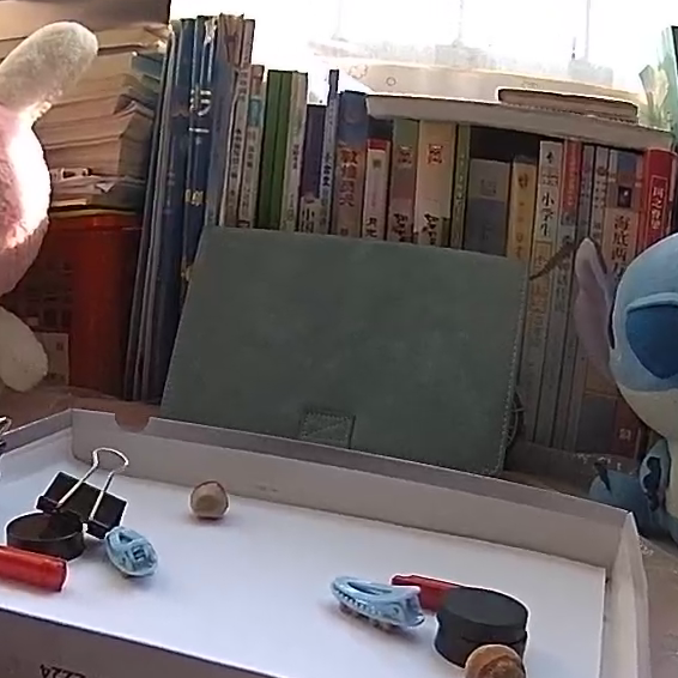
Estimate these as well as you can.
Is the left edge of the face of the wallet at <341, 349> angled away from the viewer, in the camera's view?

yes

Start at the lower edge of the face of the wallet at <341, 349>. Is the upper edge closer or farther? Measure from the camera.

farther

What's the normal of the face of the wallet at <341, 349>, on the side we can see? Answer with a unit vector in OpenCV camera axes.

(-0.15, -0.38, -0.91)

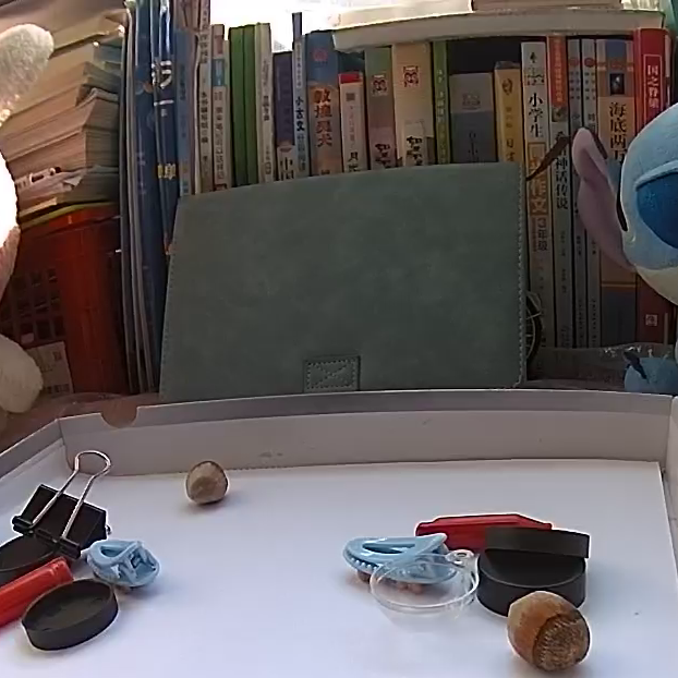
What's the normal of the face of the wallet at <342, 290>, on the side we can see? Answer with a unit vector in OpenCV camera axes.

(-0.25, -0.30, -0.92)

